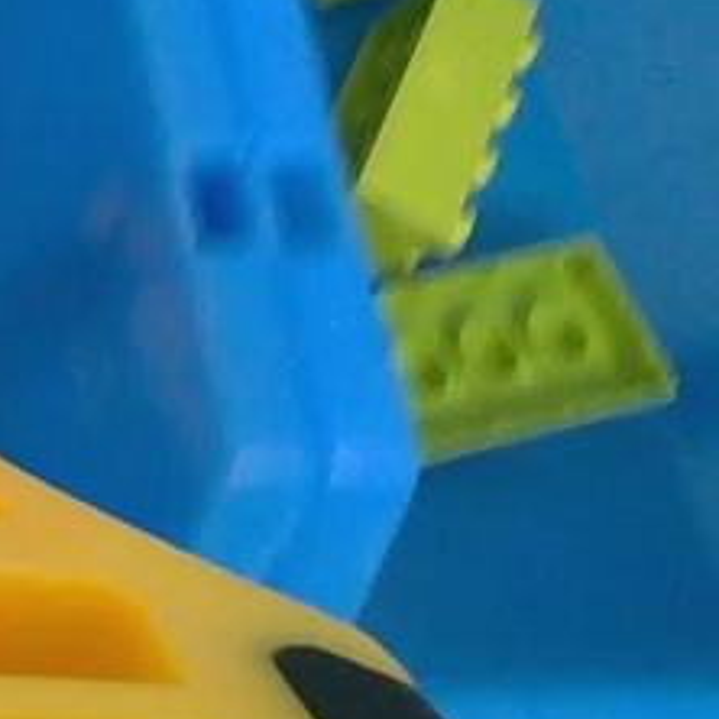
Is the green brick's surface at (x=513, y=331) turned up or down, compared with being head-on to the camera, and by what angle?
10° up
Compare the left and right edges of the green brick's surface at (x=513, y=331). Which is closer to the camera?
left
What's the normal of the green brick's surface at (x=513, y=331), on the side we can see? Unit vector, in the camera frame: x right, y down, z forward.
(0.51, -0.11, -0.85)
